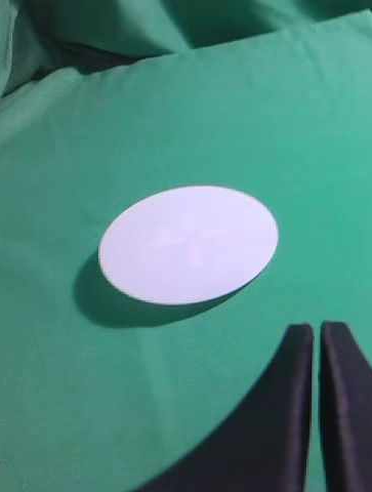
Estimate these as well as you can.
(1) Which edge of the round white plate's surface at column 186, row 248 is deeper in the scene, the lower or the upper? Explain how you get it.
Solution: Normal (right, down, forward): (-0.18, -0.72, -0.67)
Result: the upper edge
